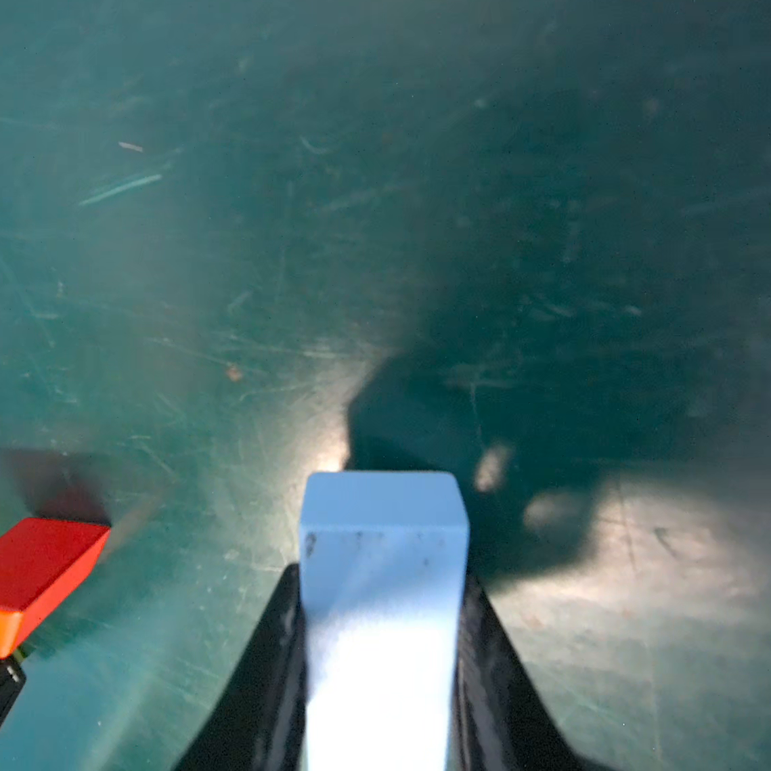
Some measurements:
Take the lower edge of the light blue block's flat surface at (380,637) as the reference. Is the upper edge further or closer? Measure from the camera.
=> Closer
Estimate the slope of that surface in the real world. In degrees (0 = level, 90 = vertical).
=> 19°
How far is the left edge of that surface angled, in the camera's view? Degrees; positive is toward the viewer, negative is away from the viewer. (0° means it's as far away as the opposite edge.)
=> 1
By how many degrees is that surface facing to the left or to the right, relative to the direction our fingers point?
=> 1° to the left
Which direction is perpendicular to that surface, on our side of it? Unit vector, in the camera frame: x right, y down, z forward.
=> x=0.03, y=0.29, z=-0.96
